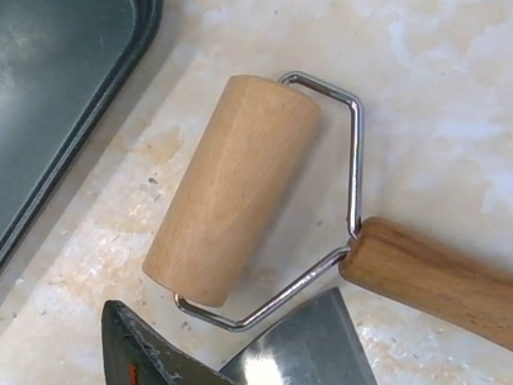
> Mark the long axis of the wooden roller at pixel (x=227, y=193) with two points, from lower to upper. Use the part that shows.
(x=181, y=296) and (x=277, y=83)
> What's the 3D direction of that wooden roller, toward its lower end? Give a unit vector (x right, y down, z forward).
x=-0.39, y=0.92, z=-0.04
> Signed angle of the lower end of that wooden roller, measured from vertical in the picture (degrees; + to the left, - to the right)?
24
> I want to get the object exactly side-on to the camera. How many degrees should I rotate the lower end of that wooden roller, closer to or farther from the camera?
turn it farther from the camera by 1 degree
